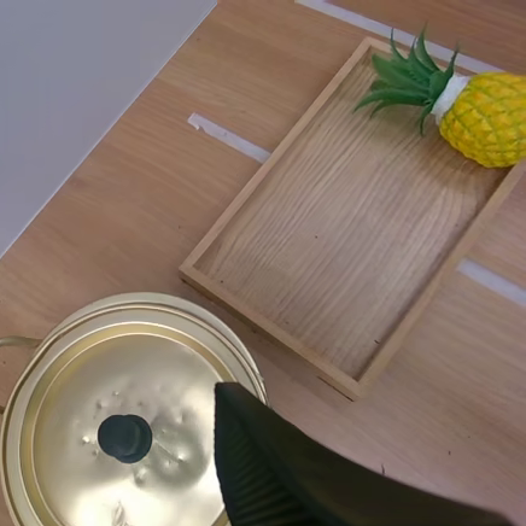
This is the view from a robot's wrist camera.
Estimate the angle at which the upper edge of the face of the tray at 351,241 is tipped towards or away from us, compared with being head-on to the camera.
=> 22° away from us
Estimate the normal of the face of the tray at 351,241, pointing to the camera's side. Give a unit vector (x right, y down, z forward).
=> (0.03, -0.34, -0.94)
